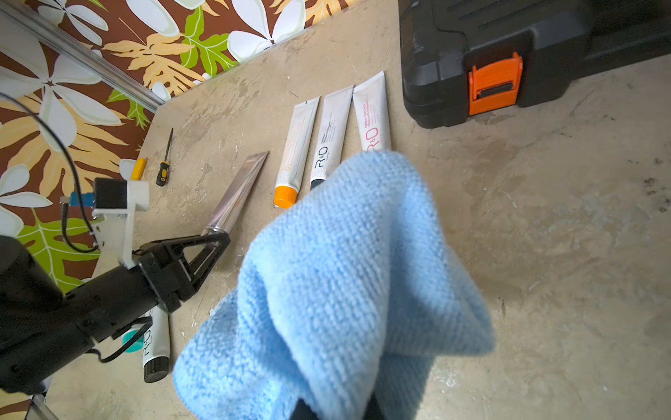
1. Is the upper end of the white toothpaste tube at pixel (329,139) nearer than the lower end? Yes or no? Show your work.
Ends: upper (341,81); lower (319,191)
Axis, lower to upper (right, down, forward): [0.16, -0.87, 0.46]
Result: No
